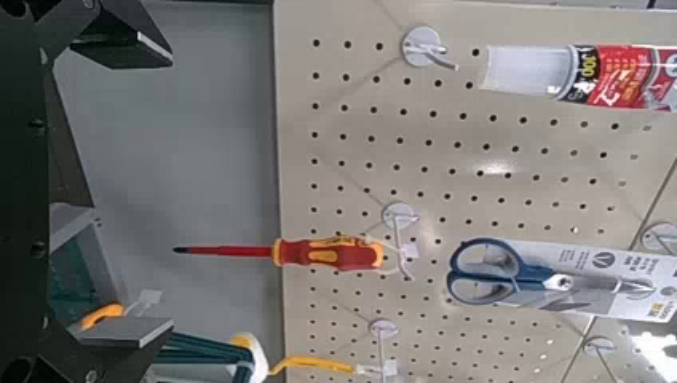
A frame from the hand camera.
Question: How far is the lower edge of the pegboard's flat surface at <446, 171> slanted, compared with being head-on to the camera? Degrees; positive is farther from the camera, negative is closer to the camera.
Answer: 23

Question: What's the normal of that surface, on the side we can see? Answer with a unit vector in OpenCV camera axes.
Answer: [-0.08, 0.43, -0.90]

